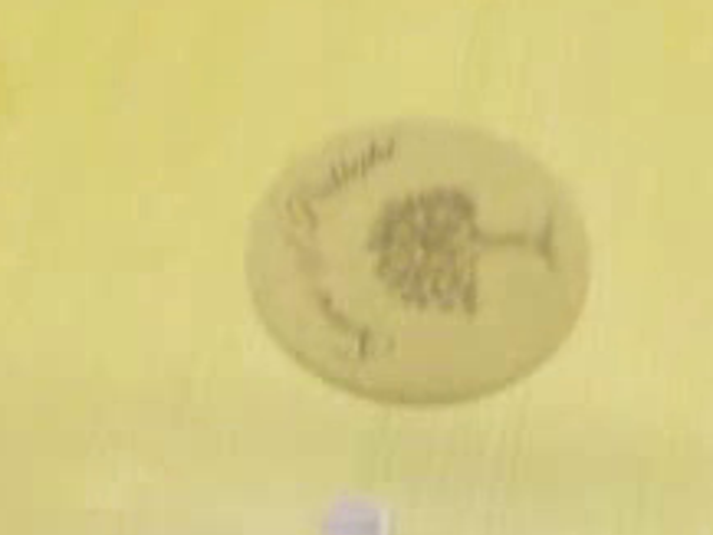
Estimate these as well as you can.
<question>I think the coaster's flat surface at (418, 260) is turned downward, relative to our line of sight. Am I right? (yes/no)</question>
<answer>No</answer>
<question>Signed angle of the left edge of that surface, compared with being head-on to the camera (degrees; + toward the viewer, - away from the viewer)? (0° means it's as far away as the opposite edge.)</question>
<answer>-1</answer>
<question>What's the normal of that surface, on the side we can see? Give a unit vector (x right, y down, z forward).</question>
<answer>x=-0.07, y=-0.55, z=-0.83</answer>
